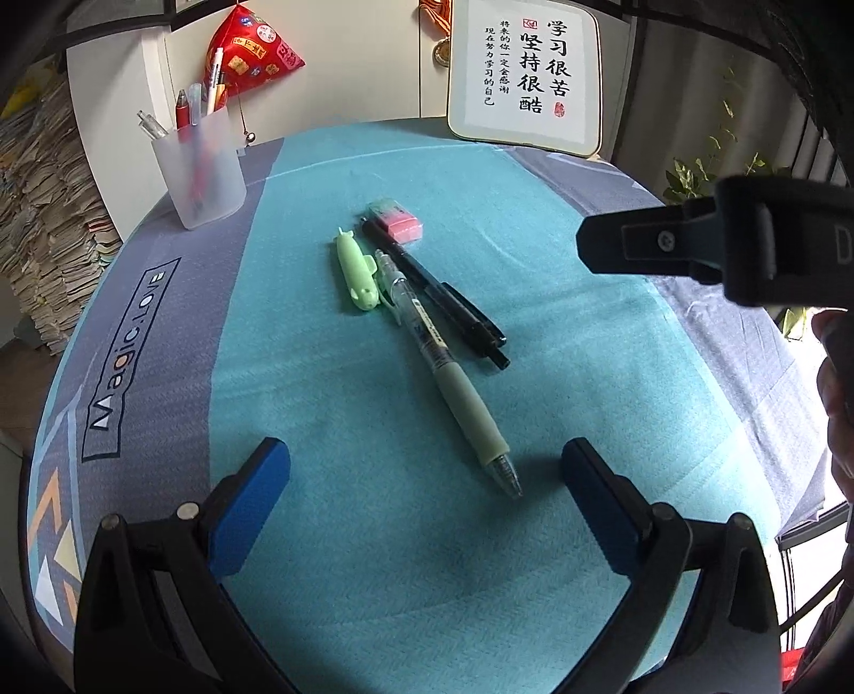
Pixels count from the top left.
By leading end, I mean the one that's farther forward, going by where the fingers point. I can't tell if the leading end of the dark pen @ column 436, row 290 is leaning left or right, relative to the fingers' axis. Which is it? left
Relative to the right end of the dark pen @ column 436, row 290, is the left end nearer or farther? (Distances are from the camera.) farther
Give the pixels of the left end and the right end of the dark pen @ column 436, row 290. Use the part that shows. column 360, row 219 and column 510, row 364
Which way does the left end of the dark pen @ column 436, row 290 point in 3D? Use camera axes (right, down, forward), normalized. x=-0.56, y=-0.65, z=0.51
